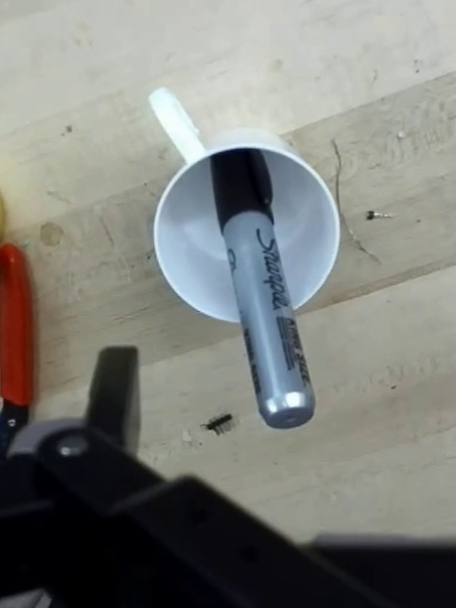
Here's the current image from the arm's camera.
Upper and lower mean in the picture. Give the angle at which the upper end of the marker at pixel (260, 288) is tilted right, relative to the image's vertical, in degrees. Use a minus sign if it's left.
-12
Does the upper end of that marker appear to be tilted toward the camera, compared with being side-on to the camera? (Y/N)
N
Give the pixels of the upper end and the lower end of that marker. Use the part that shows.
(230, 150) and (290, 427)
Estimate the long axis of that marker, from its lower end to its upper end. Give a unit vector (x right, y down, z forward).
x=-0.15, y=-0.83, z=0.54
